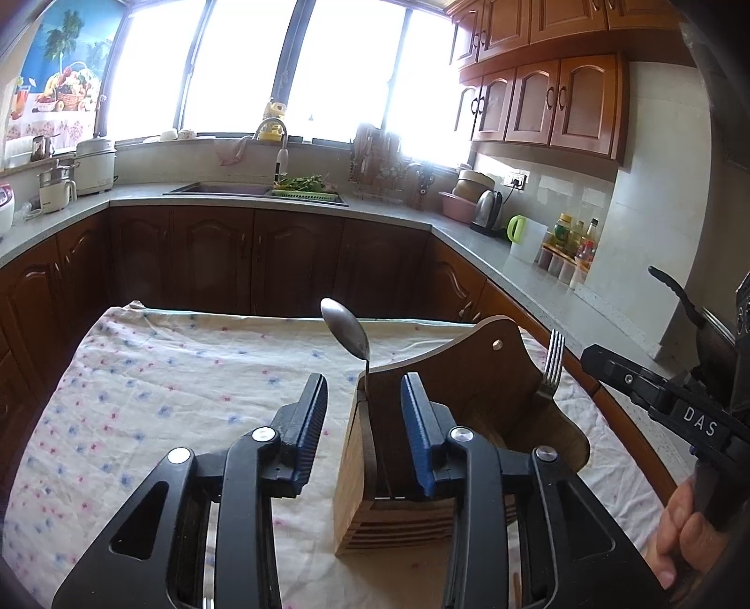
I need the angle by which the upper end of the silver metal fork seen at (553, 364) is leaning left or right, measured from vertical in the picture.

right by 10°

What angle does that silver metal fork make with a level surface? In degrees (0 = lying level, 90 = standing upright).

46°

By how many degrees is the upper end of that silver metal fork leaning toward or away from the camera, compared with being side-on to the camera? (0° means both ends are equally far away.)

away from the camera by 13°

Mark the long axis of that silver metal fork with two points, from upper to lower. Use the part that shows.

(558, 330) and (546, 399)

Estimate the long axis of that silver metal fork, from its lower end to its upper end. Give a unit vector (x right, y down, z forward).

[0.32, -0.91, 0.28]

